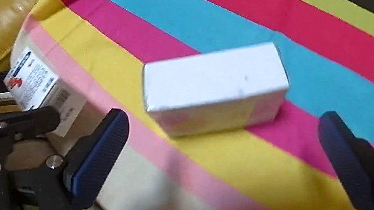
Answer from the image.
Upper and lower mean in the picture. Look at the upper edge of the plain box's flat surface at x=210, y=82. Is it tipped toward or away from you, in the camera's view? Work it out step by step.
Normal (right, down, forward): [-0.15, -0.38, -0.91]
Result: Away
